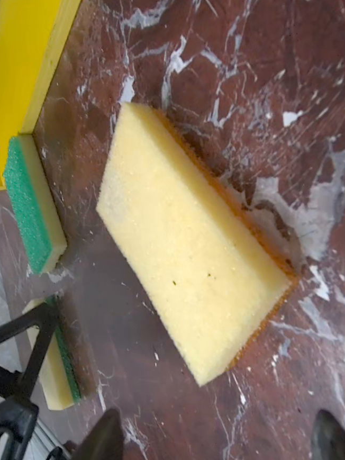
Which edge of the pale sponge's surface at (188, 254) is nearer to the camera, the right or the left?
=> Right
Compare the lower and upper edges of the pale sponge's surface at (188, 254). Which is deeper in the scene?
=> Lower
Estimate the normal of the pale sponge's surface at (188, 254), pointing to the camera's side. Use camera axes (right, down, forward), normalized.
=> x=-0.80, y=0.18, z=-0.58
